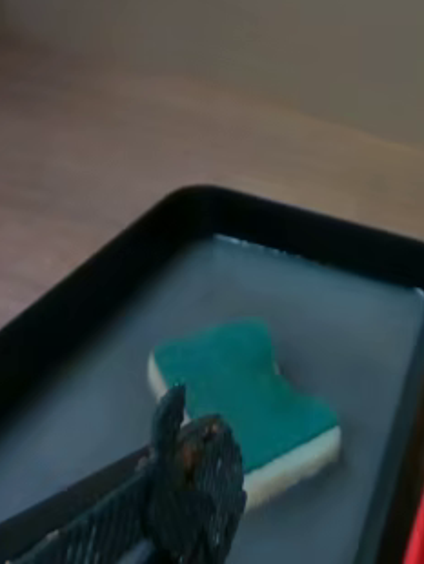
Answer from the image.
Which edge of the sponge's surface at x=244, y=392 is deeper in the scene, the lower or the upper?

Upper.

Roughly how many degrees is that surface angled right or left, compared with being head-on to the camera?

2° left.

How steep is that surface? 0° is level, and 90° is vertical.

2°.

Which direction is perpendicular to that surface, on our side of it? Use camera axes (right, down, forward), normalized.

(-0.02, -0.77, -0.63)

